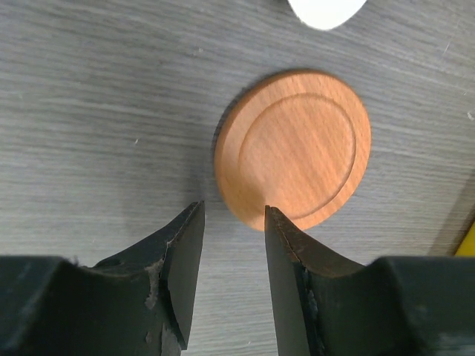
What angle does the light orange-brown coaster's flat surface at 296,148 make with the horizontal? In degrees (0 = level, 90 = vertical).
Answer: 1°
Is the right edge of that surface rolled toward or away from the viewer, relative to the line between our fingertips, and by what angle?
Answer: 17° away
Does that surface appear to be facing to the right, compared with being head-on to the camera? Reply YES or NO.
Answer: YES
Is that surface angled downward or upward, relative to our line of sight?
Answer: down
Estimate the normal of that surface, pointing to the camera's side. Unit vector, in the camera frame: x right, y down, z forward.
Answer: x=0.28, y=0.36, z=-0.89
